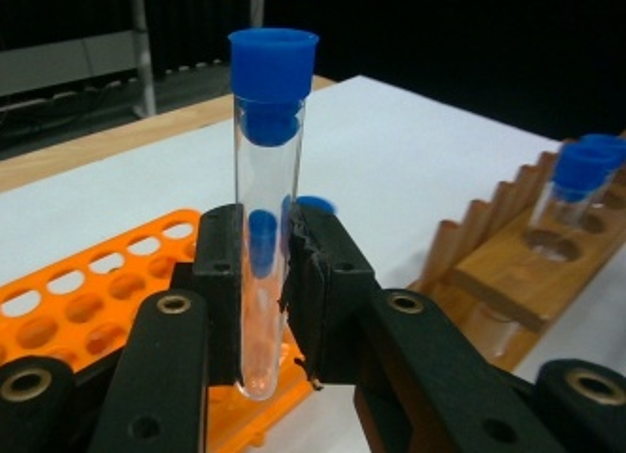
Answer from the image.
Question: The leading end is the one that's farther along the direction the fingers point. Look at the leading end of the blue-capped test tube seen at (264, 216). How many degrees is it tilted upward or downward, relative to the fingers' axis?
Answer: 74° downward

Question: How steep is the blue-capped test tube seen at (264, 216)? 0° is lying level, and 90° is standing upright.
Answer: 85°

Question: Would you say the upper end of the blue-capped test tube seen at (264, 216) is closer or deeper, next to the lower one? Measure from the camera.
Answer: closer

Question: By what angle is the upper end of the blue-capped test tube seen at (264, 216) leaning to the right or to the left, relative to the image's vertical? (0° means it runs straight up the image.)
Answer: 3° to the right

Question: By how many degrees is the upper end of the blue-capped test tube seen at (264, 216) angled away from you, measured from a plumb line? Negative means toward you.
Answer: 5

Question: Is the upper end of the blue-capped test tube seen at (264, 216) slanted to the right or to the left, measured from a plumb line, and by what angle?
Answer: 2° to the left

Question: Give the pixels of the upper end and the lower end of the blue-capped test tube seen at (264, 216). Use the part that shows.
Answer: (272, 29) and (255, 399)

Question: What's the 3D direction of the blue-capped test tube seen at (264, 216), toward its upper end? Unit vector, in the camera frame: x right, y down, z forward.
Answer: x=0.10, y=-0.83, z=-0.55

